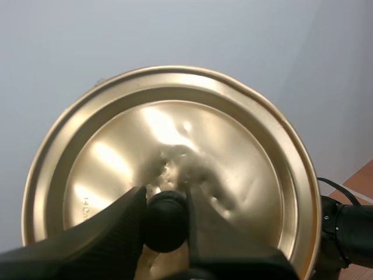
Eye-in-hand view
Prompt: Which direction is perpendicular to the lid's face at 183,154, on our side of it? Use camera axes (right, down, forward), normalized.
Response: (-0.03, -0.07, -1.00)

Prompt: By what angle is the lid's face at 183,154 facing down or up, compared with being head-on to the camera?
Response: 0°

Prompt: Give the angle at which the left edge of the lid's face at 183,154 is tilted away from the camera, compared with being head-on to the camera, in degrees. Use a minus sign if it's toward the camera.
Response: 3

